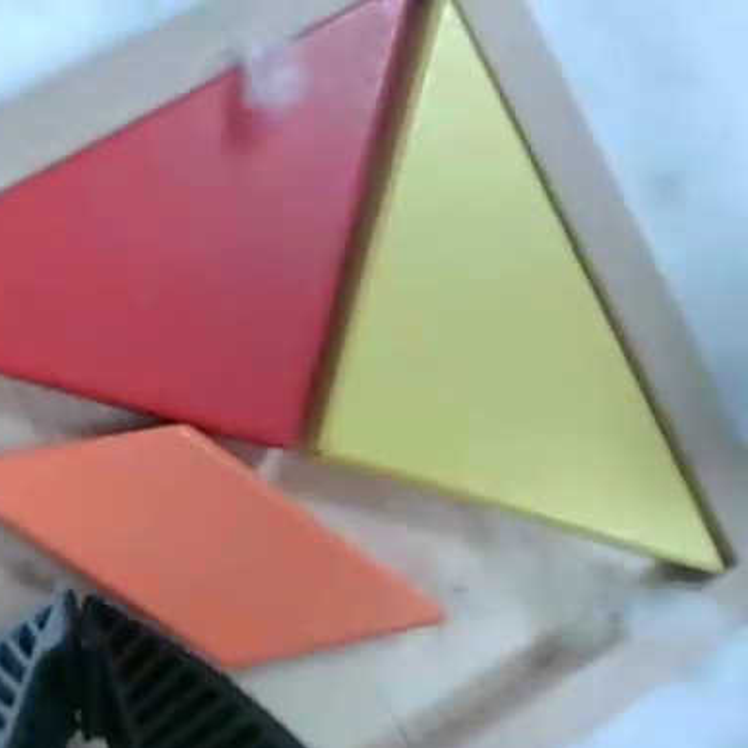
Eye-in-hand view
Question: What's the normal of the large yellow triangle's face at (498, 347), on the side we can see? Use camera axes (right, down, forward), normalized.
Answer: (0.42, -0.07, -0.90)

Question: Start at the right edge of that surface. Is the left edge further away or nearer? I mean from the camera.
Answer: Nearer.

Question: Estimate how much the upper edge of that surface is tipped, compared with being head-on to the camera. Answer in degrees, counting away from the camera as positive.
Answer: 6

